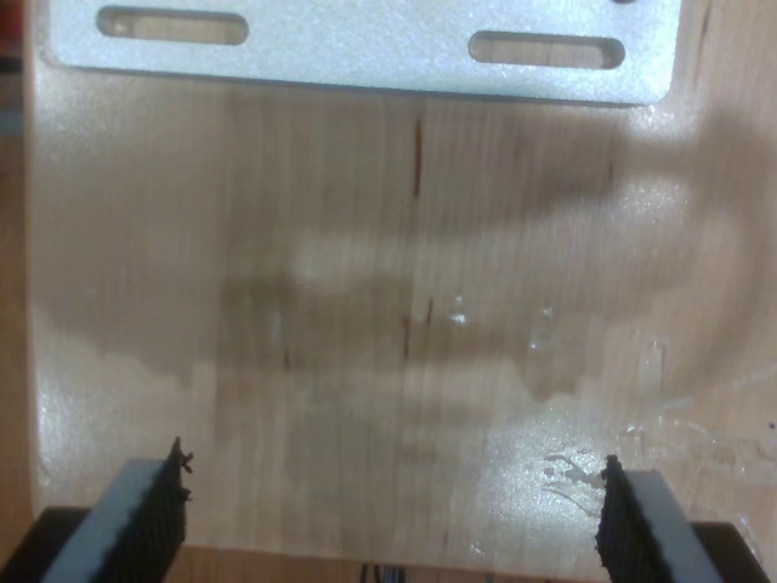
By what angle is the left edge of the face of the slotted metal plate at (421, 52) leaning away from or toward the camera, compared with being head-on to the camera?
0 degrees.
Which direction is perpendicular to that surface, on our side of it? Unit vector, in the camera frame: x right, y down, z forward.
x=-0.05, y=0.22, z=-0.97
